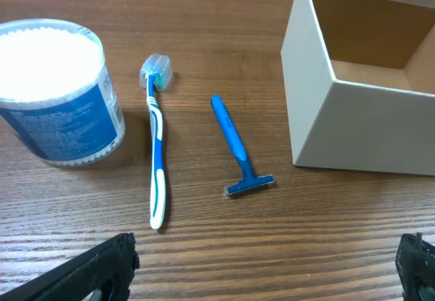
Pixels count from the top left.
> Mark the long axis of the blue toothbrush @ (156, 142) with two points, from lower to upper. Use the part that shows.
(160, 228) and (152, 53)
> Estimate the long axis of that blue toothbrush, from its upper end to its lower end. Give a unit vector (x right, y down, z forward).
(0.15, 0.82, -0.55)
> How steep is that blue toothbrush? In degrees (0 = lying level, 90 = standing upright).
2°
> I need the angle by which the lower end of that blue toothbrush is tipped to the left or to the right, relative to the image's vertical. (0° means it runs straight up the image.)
3° right
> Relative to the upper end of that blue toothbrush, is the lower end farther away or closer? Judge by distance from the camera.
closer
